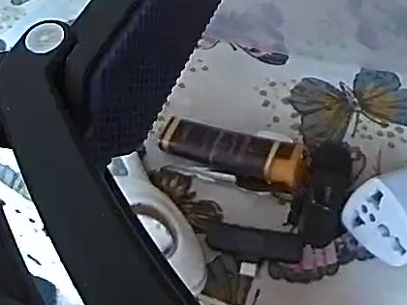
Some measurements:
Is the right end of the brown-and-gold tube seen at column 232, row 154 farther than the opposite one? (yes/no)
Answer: No
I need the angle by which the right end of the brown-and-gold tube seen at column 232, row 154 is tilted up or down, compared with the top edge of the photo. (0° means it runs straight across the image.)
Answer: 17 deg down
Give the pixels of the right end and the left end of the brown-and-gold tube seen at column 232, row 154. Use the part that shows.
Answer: column 306, row 173 and column 159, row 129
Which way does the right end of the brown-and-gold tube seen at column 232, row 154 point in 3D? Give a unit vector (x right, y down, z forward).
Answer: x=0.81, y=0.23, z=-0.53
